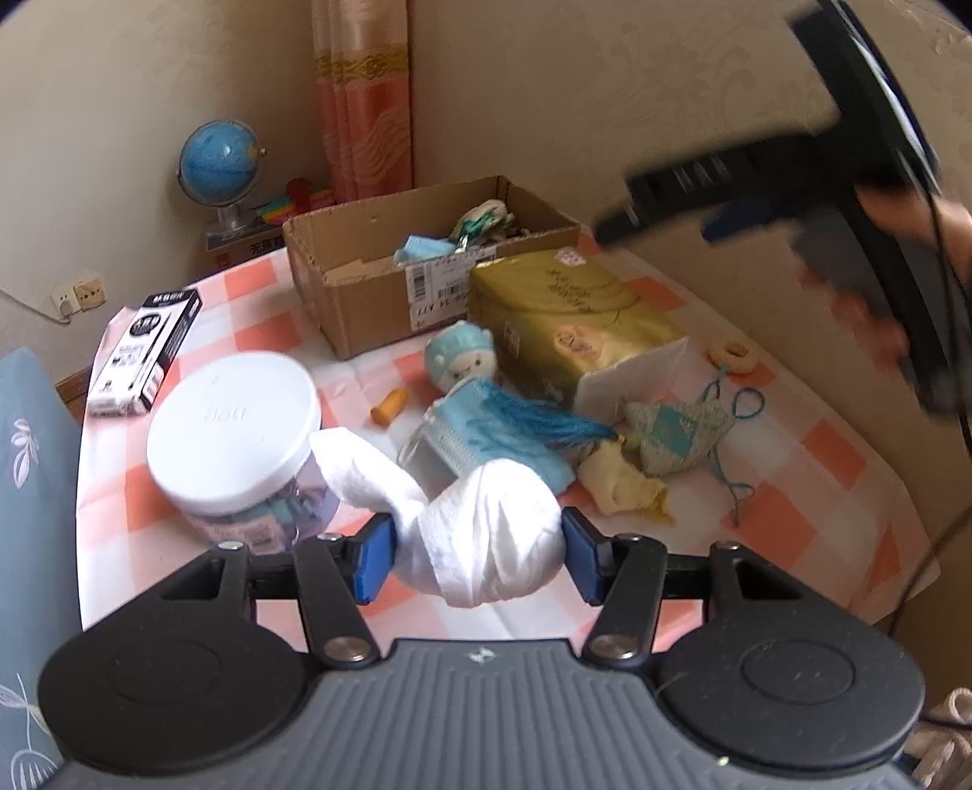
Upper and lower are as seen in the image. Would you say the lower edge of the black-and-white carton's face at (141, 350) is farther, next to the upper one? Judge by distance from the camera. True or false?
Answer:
false
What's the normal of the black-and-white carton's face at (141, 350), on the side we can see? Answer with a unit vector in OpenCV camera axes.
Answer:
(0.08, -0.69, -0.72)
